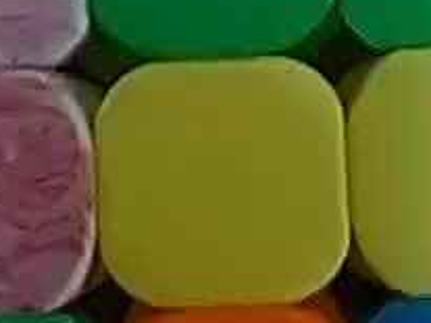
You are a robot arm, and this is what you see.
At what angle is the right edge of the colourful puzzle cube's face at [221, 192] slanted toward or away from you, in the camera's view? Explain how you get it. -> Normal (right, down, forward): [0.01, 0.07, -1.00]
Result: 1° away from me
